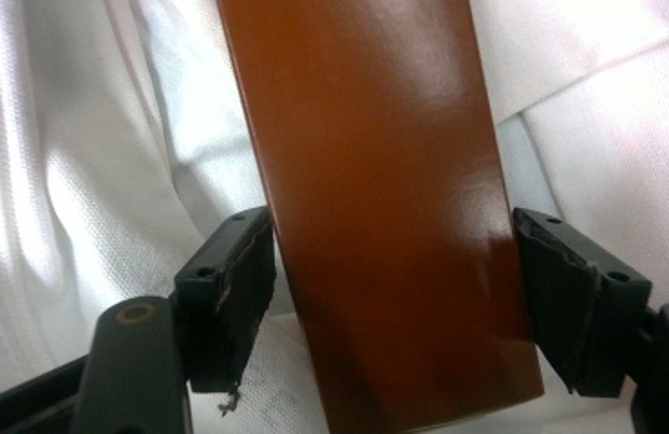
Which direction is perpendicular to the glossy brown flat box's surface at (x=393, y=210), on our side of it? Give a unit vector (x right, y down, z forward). (-0.04, 0.08, -1.00)
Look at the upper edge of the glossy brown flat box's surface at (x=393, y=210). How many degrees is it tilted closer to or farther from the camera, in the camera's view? closer by 4°
